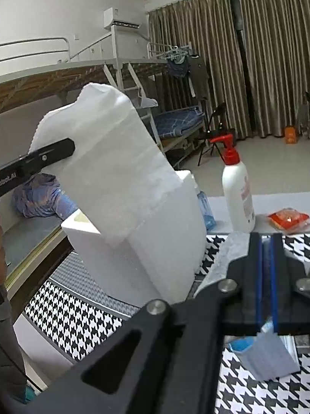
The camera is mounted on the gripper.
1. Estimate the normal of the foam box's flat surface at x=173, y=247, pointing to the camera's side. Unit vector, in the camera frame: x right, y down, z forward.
[0.79, 0.02, -0.62]
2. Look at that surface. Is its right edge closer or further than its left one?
further
